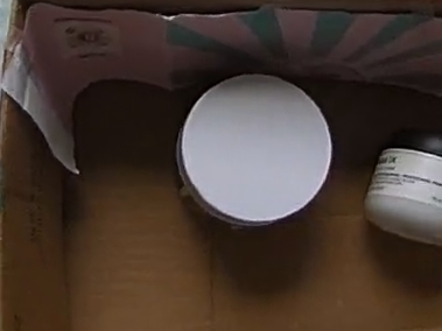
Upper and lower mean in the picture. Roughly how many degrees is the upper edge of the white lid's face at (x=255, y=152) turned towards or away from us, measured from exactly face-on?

Away by 10 deg

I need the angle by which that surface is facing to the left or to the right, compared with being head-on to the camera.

Right by 9 deg

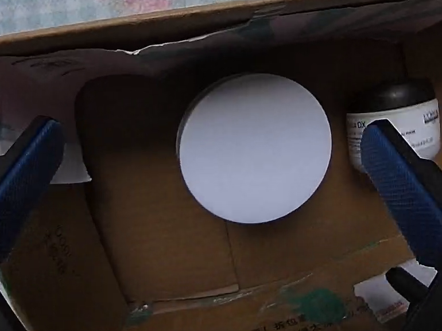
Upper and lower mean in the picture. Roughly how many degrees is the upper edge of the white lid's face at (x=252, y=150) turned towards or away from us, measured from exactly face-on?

Towards by 13 deg

